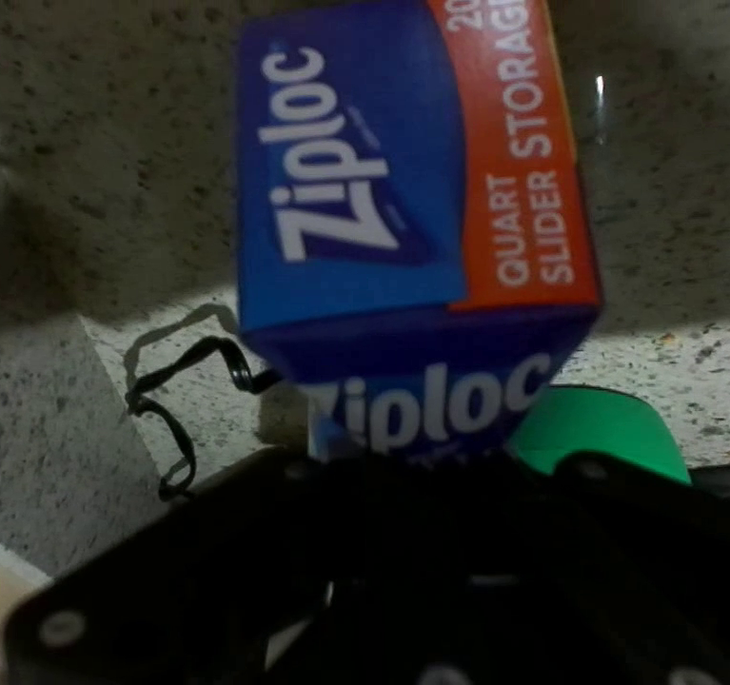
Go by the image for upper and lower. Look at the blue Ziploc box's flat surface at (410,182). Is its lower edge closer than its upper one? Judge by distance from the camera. yes
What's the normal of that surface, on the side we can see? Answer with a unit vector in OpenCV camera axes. [0.05, -0.33, -0.94]
